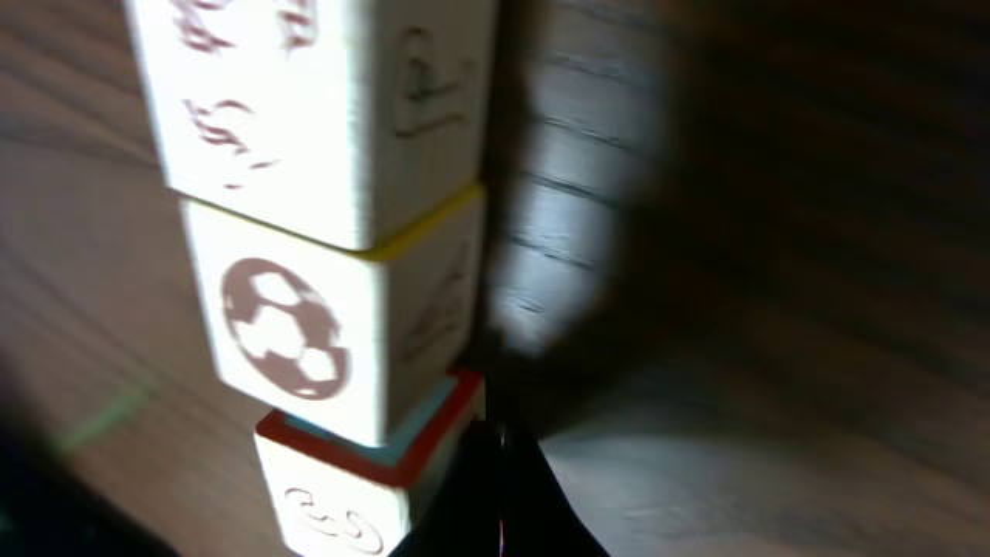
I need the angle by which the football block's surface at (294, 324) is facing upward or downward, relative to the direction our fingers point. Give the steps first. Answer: Normal (right, down, forward): x=-0.37, y=0.43, z=-0.82
Fingers: x=0.00, y=-0.42, z=0.91
Result: downward by 3 degrees
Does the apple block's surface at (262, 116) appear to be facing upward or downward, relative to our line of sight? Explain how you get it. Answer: Normal (right, down, forward): x=-0.37, y=0.43, z=-0.82
Result: downward
